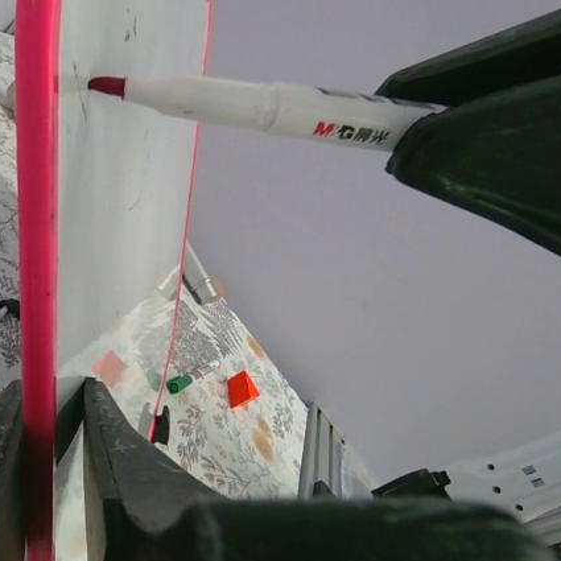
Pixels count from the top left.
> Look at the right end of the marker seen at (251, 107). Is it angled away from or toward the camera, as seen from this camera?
away from the camera
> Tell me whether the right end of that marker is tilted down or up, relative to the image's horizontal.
down
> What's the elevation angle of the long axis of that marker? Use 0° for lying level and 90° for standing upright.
37 deg
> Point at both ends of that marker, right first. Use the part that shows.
(435, 133) and (88, 84)
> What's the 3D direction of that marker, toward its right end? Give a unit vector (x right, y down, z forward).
x=0.92, y=0.15, z=0.35
